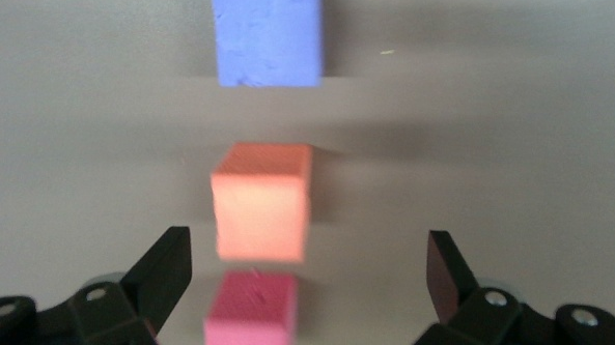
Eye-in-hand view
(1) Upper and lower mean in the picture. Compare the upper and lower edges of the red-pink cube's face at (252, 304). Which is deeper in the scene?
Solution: Upper.
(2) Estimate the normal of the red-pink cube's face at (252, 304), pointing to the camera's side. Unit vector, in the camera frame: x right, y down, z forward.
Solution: (0.02, -0.90, -0.44)
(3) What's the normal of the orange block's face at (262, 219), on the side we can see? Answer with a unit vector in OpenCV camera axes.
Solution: (-0.07, 0.39, -0.92)
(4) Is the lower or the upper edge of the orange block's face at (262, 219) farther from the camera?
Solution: Lower.
